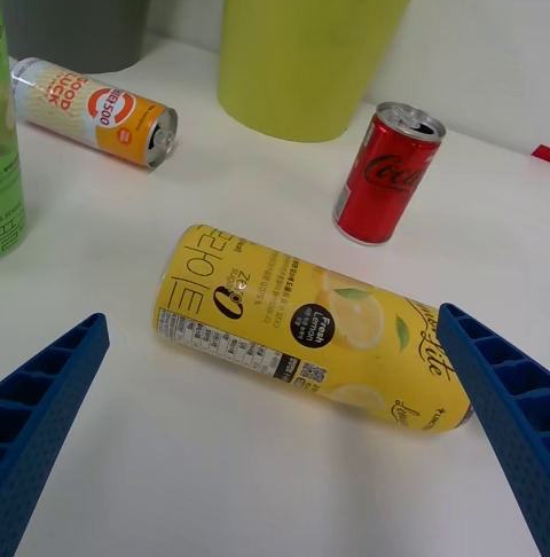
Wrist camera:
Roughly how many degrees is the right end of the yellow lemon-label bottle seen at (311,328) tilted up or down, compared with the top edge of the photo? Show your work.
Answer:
Ends: right (473,398); left (167,266)
Result: 23° down
